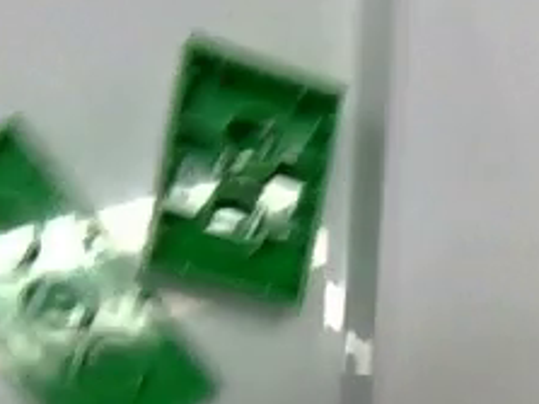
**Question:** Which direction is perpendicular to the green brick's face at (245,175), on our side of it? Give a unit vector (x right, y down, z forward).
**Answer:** (0.08, -0.12, -0.99)

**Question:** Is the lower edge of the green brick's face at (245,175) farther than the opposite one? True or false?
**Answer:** False

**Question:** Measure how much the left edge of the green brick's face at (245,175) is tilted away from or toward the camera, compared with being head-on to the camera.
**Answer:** 3 deg toward

